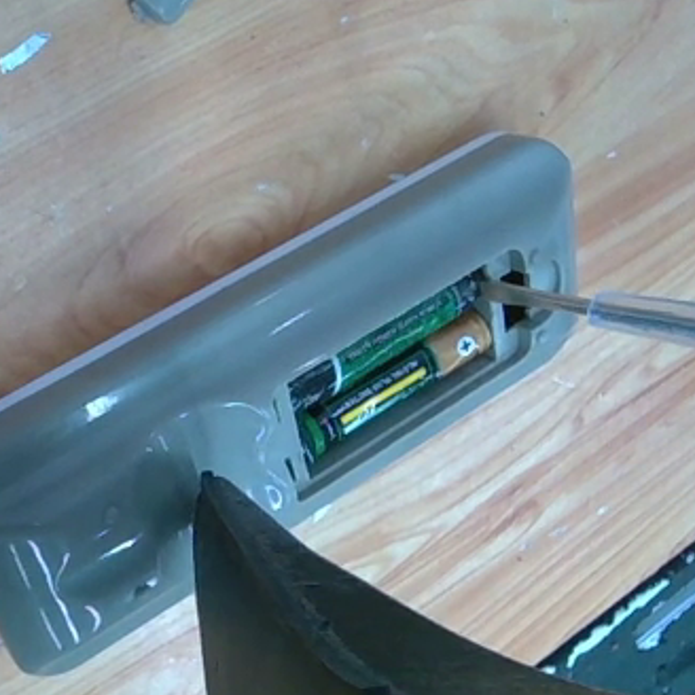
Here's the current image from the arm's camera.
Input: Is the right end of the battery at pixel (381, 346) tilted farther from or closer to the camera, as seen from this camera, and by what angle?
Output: 32° farther from the camera.
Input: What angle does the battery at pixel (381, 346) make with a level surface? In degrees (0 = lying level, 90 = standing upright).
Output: 1°.
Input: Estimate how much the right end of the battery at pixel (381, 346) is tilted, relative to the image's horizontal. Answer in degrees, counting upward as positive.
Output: 32
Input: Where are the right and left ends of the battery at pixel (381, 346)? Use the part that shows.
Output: (478, 286) and (290, 402)
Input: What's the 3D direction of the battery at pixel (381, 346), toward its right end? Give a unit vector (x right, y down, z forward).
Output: x=0.73, y=-0.46, z=0.50
